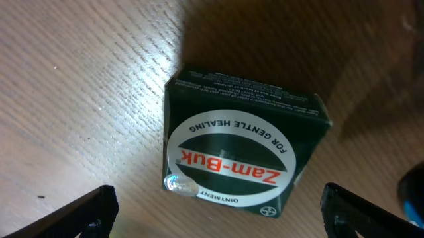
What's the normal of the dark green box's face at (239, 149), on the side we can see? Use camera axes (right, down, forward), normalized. x=-0.15, y=0.52, z=-0.84
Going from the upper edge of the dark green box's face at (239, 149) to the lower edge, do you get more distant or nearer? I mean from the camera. more distant
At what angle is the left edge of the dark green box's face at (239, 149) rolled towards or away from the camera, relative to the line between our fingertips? away from the camera by 8 degrees
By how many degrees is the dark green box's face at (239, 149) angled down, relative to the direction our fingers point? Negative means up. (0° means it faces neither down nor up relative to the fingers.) 6
